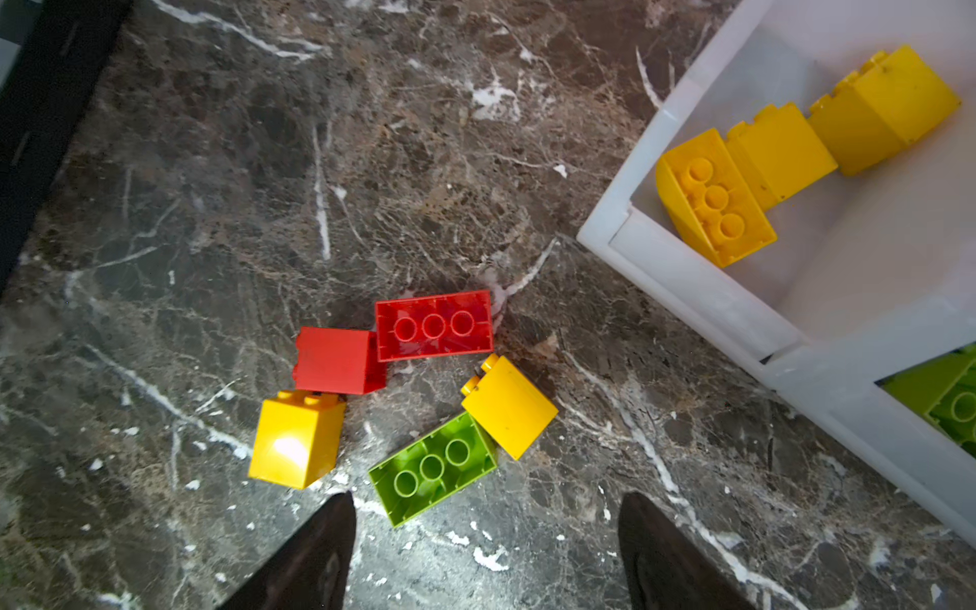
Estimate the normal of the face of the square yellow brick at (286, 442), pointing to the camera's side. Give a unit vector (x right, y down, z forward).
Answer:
(-0.06, -0.10, -0.99)
